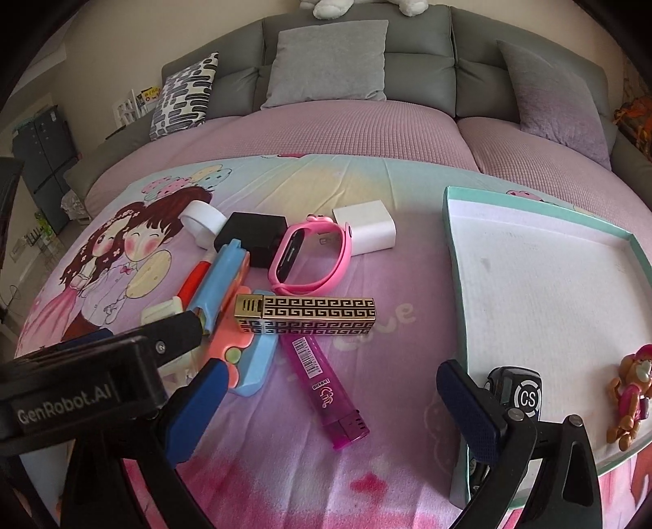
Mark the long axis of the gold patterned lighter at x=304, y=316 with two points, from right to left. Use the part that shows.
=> x=375, y=318 and x=234, y=312
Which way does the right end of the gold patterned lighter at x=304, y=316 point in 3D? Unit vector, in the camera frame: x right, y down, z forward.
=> (0.99, 0.07, 0.14)
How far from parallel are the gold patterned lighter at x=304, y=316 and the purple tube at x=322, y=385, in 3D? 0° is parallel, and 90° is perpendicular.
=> 68 degrees.
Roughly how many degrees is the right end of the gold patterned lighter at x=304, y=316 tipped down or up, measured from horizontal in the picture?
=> Down by 2 degrees.
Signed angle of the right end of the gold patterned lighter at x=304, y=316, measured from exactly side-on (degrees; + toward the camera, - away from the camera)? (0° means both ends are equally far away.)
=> -4
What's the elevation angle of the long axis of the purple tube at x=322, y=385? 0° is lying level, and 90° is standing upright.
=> 3 degrees.
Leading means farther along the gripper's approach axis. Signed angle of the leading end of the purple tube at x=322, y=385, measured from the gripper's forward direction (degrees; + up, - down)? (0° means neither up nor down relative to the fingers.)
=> 31
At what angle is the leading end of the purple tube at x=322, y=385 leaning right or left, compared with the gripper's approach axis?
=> Left by 30 degrees.
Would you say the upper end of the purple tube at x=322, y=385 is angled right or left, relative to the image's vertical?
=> Left.
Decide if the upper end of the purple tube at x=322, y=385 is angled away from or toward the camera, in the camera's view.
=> Away.
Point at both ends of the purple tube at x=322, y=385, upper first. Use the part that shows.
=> x=292, y=328 and x=354, y=441
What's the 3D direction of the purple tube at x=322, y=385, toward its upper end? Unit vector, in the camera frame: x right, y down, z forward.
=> (-0.44, -0.58, 0.69)
